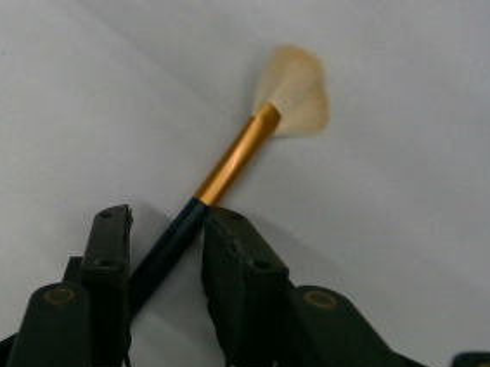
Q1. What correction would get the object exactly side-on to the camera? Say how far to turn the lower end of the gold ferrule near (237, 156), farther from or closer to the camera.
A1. turn it 27° farther from the camera

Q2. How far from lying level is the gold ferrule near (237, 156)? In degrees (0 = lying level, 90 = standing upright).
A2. 7°

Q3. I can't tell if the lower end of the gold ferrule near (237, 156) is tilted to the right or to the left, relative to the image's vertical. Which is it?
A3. left

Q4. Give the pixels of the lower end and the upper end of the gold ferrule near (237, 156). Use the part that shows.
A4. (202, 202) and (276, 107)

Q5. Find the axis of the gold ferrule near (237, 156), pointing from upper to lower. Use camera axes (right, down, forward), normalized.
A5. x=-0.54, y=0.74, z=-0.40

